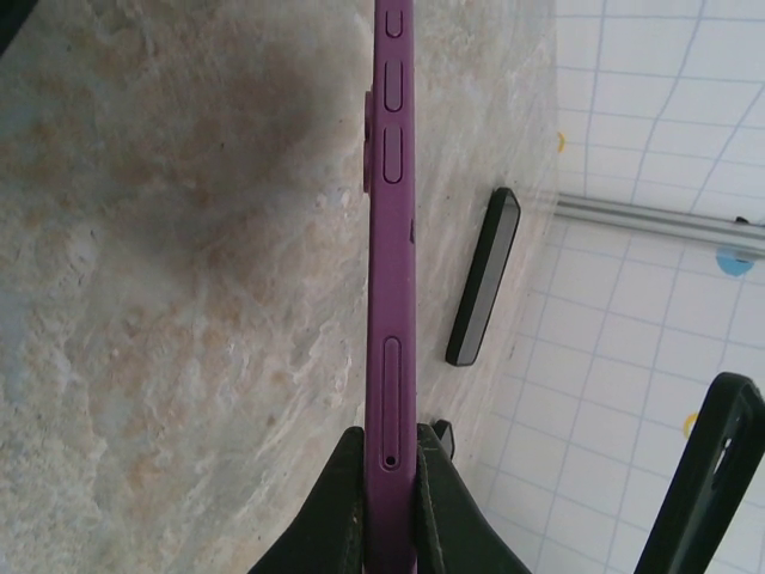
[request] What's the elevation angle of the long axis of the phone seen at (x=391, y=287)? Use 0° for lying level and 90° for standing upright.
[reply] 19 degrees
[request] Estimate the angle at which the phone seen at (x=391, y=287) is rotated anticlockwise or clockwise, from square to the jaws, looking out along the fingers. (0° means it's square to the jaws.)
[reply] 1 degree clockwise
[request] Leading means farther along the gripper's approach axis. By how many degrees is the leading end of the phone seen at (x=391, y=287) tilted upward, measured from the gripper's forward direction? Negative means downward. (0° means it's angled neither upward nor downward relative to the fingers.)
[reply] 49
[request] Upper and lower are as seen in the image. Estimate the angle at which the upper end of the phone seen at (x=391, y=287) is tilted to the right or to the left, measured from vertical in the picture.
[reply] 0 degrees
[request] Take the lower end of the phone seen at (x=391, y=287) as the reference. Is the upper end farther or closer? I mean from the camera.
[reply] farther
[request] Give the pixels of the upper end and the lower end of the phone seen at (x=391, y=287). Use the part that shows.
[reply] (x=392, y=0) and (x=390, y=573)
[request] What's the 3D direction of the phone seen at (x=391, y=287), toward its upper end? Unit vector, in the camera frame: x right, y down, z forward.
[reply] x=0.01, y=-0.97, z=0.24
